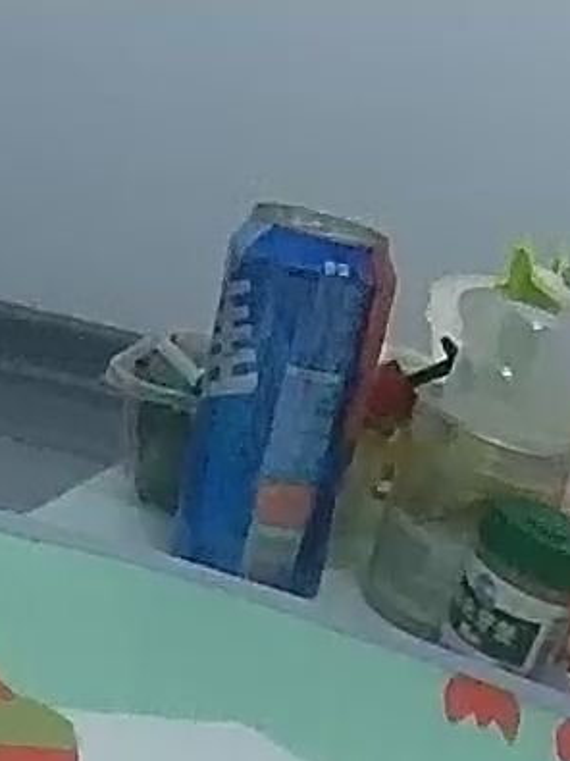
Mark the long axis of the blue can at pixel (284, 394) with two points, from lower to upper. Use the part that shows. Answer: (240, 576) and (325, 213)
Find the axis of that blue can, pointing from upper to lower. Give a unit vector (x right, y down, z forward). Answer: (-0.24, 0.93, 0.26)
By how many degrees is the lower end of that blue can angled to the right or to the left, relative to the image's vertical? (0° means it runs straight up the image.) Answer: 13 degrees left.
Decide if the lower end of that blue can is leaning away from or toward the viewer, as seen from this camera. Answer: Away.
